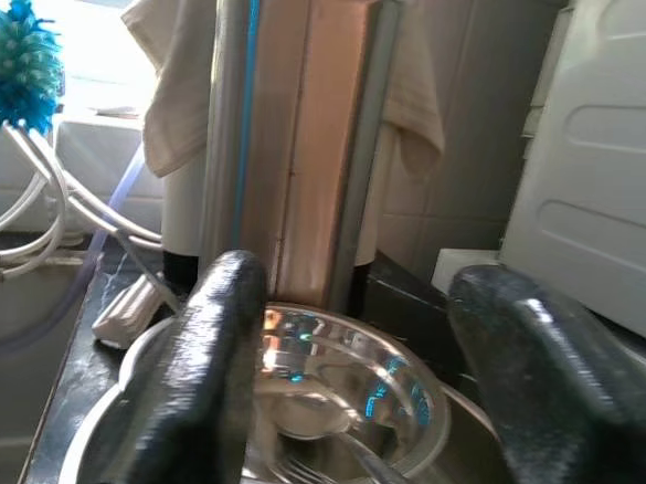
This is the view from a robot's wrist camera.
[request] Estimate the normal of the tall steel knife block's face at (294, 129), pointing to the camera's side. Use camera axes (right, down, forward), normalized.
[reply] x=0.03, y=0.26, z=-0.97
